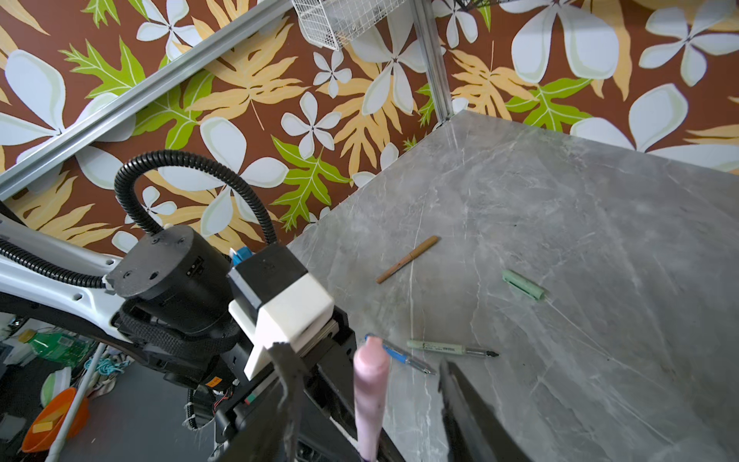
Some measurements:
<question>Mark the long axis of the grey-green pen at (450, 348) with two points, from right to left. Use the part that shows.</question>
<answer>(498, 354) and (406, 343)</answer>
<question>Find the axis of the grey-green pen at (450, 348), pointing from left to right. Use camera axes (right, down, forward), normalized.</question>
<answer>[0.87, -0.09, -0.49]</answer>
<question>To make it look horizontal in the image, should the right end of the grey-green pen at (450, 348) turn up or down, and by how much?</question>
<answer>turn it up by 7 degrees</answer>
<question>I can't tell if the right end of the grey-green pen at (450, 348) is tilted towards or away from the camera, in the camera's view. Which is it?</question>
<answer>towards the camera</answer>
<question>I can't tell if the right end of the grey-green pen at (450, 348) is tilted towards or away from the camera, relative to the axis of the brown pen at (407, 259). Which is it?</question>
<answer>towards the camera</answer>
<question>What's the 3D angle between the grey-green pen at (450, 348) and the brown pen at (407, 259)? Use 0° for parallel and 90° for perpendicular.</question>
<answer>41 degrees</answer>
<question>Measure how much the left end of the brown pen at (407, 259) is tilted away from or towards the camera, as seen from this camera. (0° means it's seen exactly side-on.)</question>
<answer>towards the camera by 4 degrees</answer>
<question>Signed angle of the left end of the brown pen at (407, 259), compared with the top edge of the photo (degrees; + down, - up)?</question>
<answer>37</answer>
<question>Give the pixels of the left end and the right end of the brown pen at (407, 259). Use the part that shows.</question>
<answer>(376, 282) and (437, 236)</answer>
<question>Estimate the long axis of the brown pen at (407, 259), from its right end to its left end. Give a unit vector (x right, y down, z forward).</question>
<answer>[-0.82, 0.58, -0.01]</answer>
